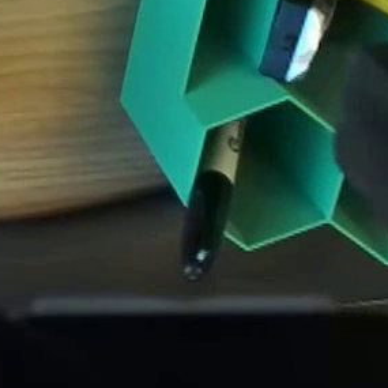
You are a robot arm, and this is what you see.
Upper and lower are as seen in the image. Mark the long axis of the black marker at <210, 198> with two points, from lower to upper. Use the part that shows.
<192, 280> and <229, 116>
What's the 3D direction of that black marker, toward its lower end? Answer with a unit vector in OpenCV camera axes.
(-0.19, 0.69, -0.70)
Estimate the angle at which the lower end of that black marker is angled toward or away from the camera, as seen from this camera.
44 degrees toward the camera
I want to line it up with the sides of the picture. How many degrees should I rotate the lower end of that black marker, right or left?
Turn it 13 degrees right
